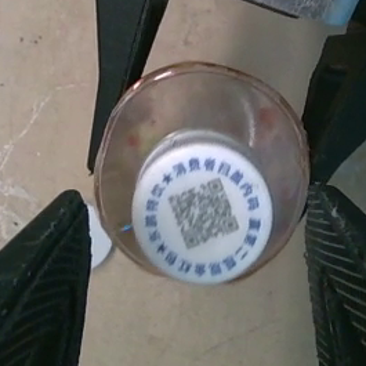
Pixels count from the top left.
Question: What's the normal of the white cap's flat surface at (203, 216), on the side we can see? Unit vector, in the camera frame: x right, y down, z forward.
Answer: [-0.06, 0.30, -0.95]

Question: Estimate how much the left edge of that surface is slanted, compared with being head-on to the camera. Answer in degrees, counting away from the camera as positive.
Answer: 2

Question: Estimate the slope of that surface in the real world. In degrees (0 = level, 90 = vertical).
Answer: 20 degrees

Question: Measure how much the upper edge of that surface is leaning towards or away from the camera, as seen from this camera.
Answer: 21 degrees towards the camera

